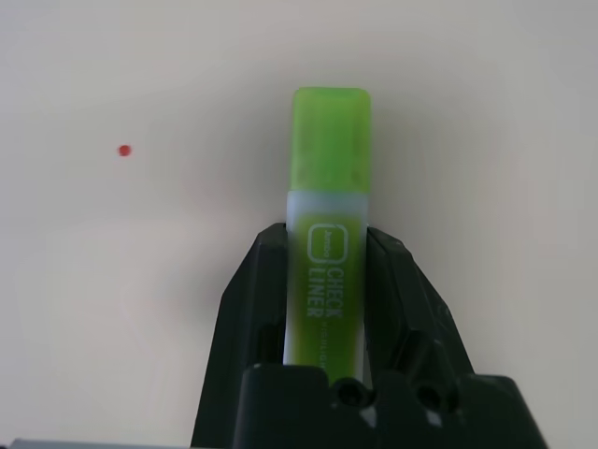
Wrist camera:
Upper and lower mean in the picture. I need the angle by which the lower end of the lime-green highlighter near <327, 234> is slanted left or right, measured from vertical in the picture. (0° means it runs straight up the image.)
left by 2 degrees
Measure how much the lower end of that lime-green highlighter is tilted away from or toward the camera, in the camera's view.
toward the camera by 1 degree
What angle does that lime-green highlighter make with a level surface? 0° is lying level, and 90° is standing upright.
2 degrees
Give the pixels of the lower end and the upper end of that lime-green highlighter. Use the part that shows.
<323, 382> and <332, 88>
